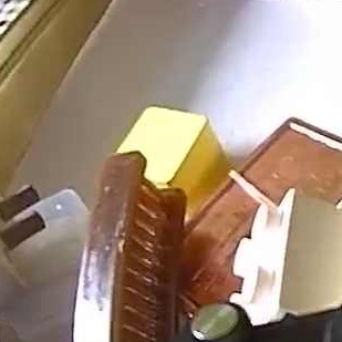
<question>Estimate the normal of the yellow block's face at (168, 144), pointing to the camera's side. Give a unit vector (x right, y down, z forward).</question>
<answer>x=-0.45, y=-0.65, z=-0.62</answer>
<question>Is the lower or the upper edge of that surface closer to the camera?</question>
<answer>the lower edge</answer>
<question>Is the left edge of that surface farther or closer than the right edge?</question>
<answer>farther</answer>
